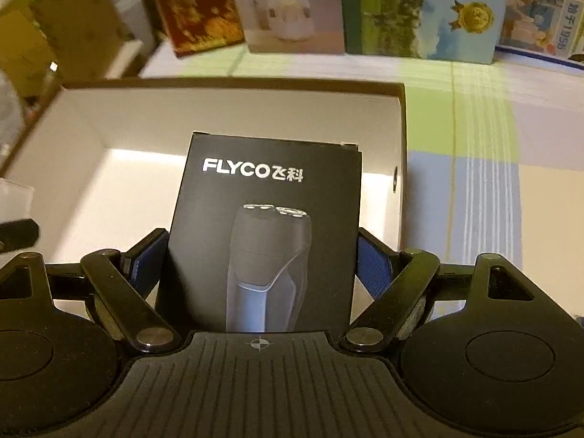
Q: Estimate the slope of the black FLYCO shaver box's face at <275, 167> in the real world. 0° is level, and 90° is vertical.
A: 16 deg.
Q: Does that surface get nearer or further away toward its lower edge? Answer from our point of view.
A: Nearer.
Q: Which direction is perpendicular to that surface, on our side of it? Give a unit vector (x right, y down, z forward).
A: (-0.02, -0.20, -0.98)
